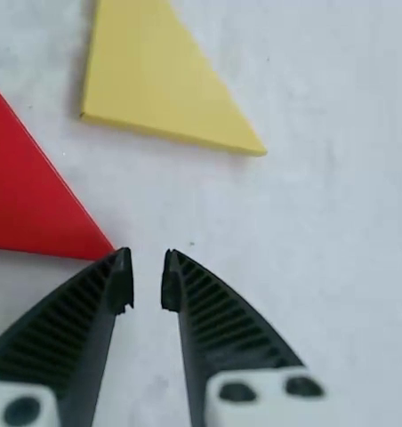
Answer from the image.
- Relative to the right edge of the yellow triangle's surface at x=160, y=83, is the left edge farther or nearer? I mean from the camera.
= Nearer.
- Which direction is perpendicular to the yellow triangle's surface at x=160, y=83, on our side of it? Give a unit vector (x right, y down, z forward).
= [0.37, -0.02, -0.93]
